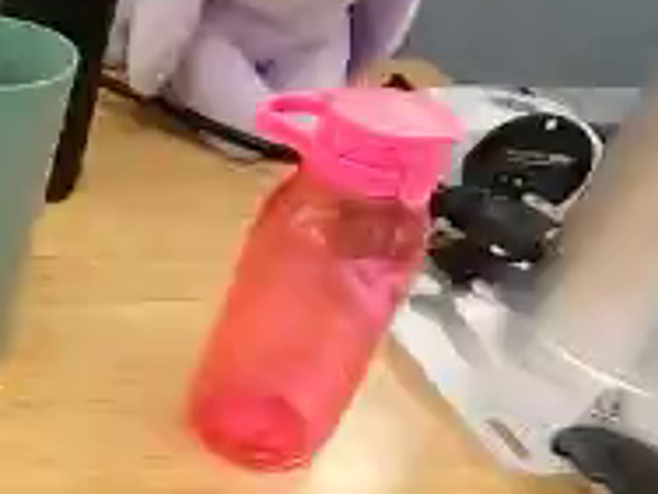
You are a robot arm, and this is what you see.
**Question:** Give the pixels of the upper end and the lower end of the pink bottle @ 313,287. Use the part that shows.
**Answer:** 400,90 and 235,463

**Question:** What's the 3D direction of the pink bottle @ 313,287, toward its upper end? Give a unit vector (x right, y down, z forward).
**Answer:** x=0.31, y=-0.87, z=-0.39

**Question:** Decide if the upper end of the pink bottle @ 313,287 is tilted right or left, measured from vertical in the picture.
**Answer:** Right.

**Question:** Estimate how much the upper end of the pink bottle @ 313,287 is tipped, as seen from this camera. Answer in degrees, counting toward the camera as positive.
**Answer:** 26

